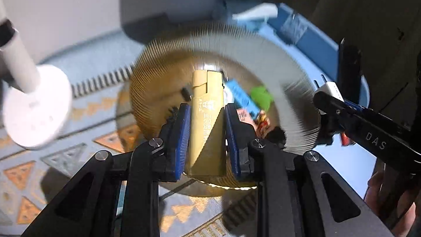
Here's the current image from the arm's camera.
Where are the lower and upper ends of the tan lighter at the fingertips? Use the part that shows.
(205, 176) and (207, 70)
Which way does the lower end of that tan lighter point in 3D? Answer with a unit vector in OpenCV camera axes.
x=-0.01, y=0.95, z=-0.32
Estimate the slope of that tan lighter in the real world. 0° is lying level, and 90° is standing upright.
9 degrees
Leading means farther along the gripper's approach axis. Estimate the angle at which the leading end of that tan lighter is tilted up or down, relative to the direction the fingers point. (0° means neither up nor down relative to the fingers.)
38 degrees up
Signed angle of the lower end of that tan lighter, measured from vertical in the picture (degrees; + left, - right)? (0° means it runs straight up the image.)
1
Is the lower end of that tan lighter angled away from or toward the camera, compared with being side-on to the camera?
toward the camera
